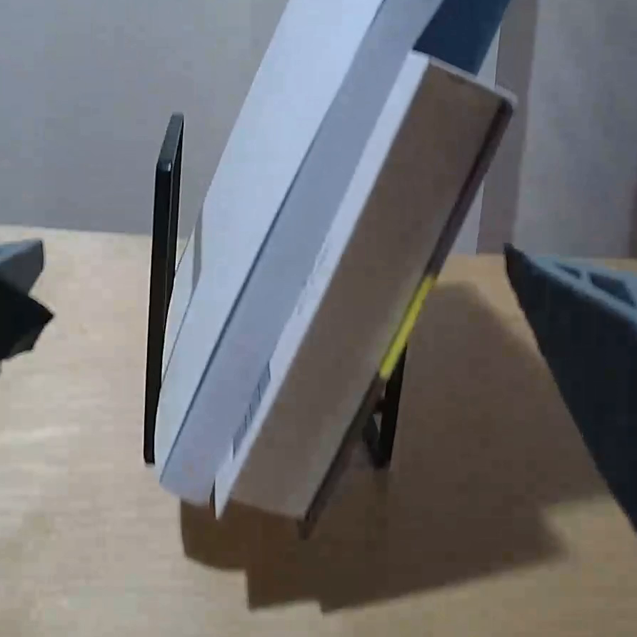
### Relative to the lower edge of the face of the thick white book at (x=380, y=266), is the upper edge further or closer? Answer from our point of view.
closer

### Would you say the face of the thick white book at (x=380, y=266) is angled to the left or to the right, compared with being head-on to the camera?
right

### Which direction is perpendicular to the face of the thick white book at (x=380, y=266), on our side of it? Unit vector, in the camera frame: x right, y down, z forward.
(0.18, 0.47, -0.87)

